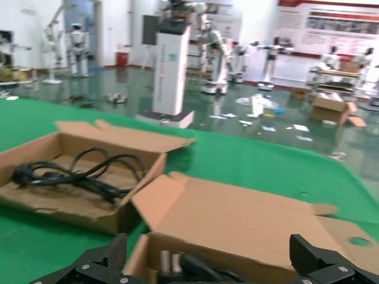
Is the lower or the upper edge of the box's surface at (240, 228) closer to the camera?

lower

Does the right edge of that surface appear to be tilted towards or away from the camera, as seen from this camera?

away

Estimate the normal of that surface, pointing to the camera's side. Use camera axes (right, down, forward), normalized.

x=0.14, y=-0.98, z=-0.17

